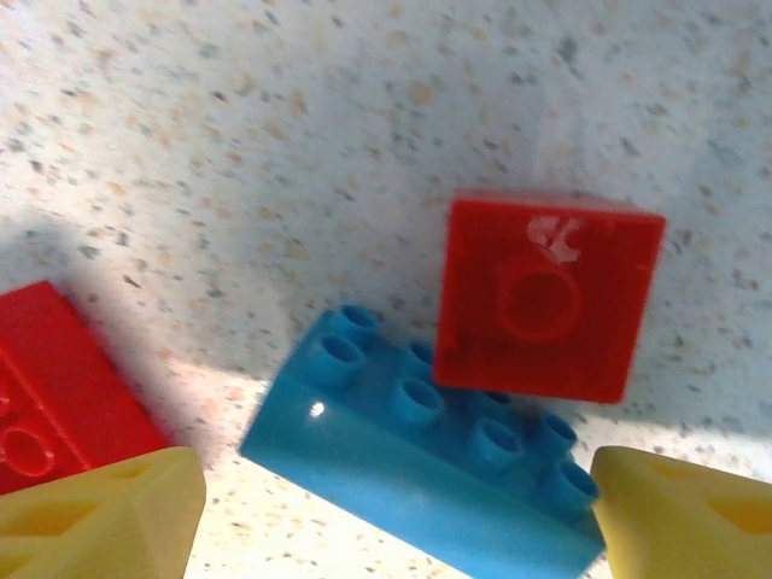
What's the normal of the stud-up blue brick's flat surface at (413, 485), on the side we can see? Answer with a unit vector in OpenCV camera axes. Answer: [-0.13, 0.27, -0.96]
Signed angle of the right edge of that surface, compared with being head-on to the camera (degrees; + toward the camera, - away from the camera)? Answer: 6
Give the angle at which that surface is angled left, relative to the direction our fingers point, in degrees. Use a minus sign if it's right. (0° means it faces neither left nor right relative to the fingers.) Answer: 7
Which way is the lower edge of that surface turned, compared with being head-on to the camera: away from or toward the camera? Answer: Away
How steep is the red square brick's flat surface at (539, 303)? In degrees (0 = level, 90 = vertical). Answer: 6 degrees
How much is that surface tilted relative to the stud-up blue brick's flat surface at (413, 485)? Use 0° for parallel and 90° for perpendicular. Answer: 7 degrees
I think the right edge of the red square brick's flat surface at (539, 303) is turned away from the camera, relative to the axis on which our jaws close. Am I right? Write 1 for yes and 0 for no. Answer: 0
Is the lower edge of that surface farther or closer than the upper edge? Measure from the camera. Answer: Farther
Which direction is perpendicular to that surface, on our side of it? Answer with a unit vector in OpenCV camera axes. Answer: [-0.24, 0.30, -0.92]
